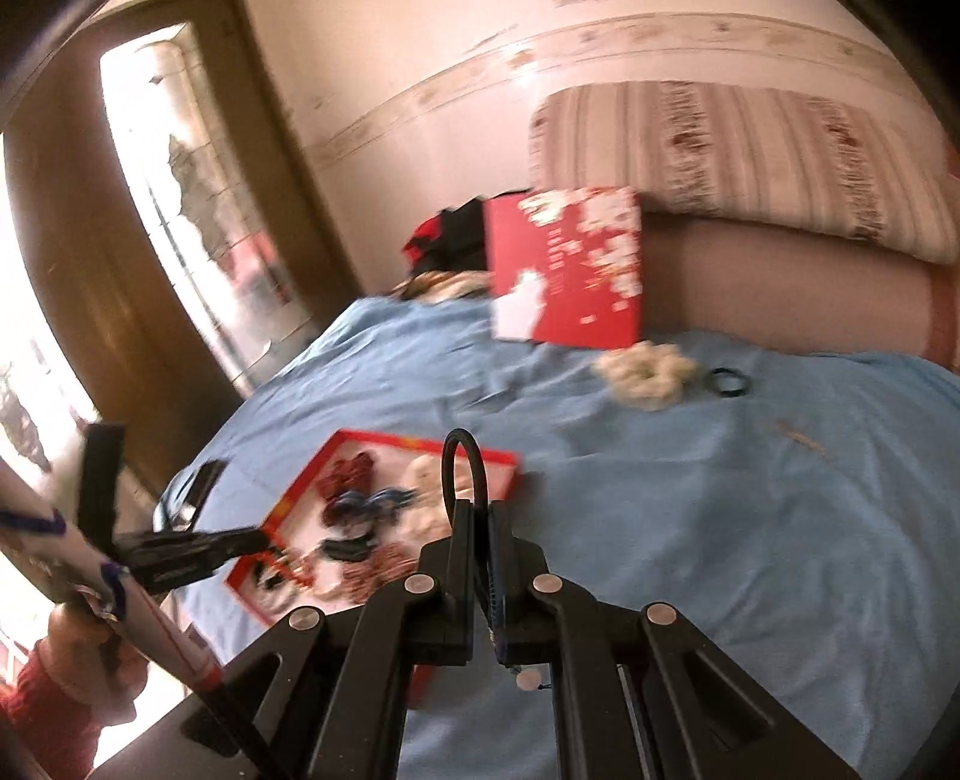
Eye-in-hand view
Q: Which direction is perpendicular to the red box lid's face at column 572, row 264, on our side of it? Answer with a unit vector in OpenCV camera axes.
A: (-0.56, 0.32, -0.77)
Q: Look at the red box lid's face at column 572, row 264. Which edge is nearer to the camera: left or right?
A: The right edge
